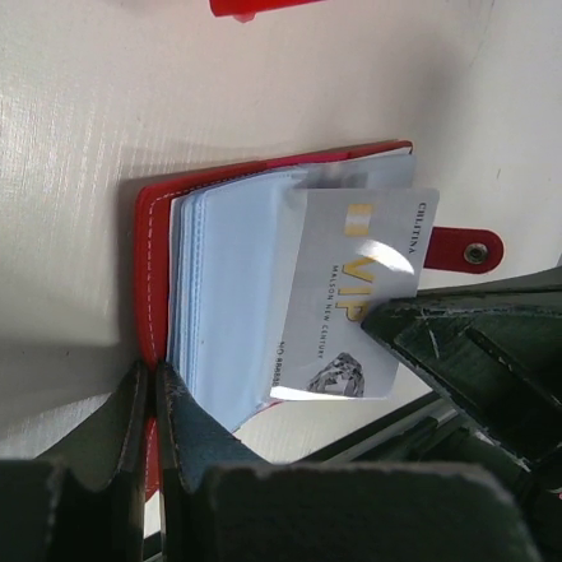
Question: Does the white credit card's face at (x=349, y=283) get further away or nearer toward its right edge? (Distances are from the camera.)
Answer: further away

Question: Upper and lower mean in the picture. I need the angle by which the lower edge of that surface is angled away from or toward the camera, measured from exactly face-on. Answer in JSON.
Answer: {"direction": "away", "degrees": 21}

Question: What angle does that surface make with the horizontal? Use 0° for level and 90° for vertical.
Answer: 41°

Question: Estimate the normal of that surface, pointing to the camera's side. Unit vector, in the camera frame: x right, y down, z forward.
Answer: [0.24, 0.32, -0.91]

